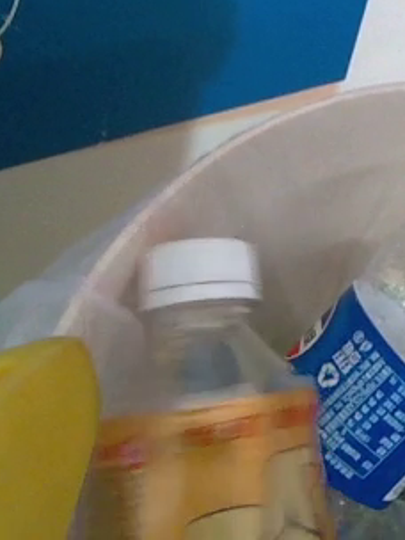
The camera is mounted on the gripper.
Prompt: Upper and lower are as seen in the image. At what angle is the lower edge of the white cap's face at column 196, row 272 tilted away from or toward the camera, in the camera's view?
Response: Toward by 13°

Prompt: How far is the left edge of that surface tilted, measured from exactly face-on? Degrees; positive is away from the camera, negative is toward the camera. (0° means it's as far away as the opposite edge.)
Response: 0

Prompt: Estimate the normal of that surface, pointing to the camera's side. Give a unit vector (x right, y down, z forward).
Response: (0.00, -0.22, -0.97)

